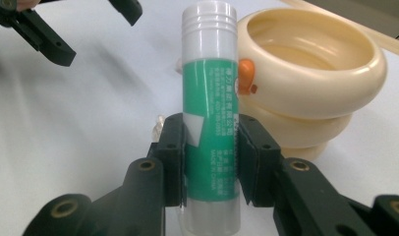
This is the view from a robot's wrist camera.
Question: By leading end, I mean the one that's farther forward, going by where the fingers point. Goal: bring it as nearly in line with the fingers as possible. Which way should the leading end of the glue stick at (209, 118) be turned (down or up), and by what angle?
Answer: turn it 70° down

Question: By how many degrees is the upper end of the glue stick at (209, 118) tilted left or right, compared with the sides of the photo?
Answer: 2° left

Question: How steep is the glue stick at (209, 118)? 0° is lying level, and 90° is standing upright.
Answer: 38°

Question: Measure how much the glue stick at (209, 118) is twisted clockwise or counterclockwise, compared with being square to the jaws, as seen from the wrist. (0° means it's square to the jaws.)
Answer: 2° counterclockwise

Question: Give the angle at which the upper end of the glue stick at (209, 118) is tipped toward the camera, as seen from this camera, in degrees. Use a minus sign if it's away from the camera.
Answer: -3

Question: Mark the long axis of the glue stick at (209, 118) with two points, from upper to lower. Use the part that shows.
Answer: (205, 1) and (213, 235)

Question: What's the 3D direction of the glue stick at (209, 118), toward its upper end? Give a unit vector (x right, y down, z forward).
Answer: x=-0.03, y=-1.00, z=0.04

